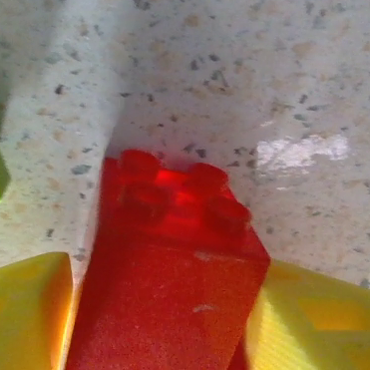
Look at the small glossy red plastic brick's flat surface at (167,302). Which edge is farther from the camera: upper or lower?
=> lower
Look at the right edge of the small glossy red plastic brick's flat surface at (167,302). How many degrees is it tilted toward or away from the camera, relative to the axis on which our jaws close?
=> away by 5°
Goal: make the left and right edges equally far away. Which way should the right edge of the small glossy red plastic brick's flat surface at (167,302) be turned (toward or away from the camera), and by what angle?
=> turn it toward the camera by 8°
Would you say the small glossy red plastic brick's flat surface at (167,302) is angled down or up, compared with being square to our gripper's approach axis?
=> up
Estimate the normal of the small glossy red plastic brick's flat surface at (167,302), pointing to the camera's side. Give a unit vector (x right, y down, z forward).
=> x=0.15, y=0.45, z=-0.88
